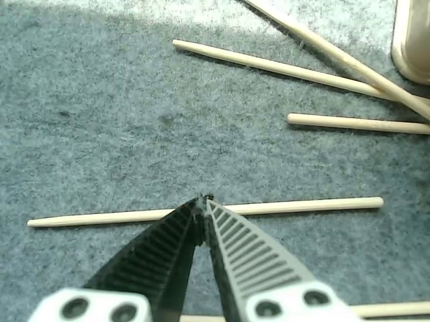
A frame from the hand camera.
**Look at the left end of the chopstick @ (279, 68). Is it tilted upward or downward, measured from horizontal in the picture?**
Up

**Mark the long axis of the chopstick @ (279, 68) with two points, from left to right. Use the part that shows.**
(172, 42) and (397, 96)

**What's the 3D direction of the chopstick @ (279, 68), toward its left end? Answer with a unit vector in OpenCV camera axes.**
[-0.95, -0.27, 0.13]

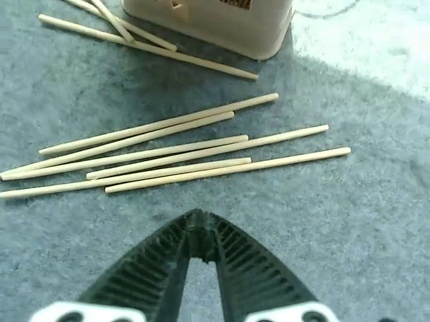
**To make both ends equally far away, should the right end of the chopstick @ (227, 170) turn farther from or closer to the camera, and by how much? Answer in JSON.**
{"turn": "closer", "degrees": 3}

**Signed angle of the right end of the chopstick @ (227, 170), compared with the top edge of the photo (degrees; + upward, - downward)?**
9

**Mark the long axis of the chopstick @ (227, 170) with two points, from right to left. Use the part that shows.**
(350, 150) and (105, 190)

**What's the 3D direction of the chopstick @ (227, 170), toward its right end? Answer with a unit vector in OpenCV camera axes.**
[0.99, -0.16, 0.01]

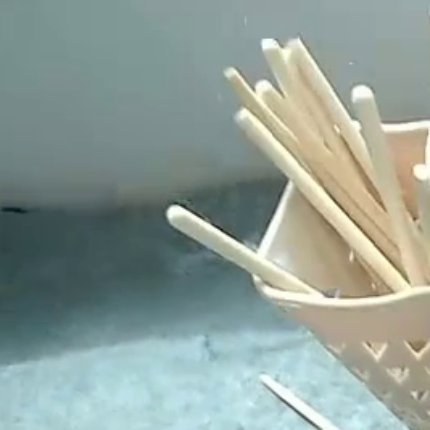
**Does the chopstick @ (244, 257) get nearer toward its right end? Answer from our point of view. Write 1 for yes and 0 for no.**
0

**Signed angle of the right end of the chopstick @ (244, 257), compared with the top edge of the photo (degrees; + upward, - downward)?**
-30

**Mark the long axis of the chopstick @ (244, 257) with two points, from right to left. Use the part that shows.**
(316, 299) and (166, 211)

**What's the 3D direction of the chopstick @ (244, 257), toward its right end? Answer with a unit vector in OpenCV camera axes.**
[0.82, 0.51, 0.28]

